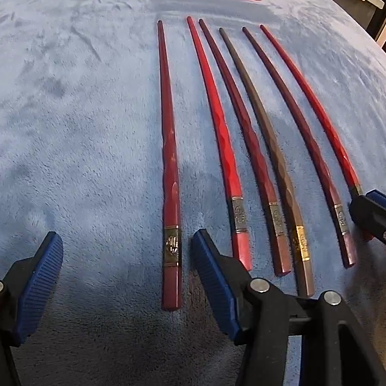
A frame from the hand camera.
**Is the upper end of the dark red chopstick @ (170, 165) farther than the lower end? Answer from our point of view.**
Yes

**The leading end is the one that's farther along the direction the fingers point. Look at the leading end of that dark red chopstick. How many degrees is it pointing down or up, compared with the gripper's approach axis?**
43° up

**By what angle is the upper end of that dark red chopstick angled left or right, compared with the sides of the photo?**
2° left

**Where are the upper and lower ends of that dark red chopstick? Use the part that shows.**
(159, 20) and (171, 310)

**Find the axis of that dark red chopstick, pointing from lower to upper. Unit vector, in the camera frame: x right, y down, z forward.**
(-0.07, -0.90, 0.43)

